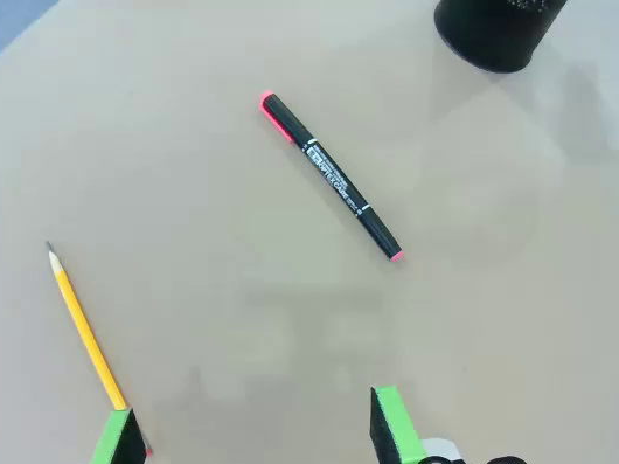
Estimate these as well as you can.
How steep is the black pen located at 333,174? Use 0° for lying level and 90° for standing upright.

0°.

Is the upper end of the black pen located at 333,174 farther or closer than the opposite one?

Farther.

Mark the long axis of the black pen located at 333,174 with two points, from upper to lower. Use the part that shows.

261,95 and 400,258

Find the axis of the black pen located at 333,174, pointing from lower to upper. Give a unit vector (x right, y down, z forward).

[-0.61, -0.77, 0.19]

